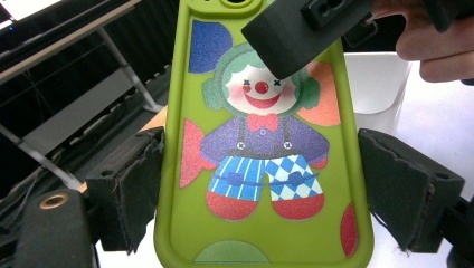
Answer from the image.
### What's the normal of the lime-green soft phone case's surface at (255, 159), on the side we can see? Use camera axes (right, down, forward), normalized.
x=0.01, y=-0.33, z=-0.95

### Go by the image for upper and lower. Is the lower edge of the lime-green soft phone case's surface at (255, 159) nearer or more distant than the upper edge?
Nearer.

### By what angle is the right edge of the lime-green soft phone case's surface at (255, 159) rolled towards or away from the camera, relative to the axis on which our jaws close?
0°.

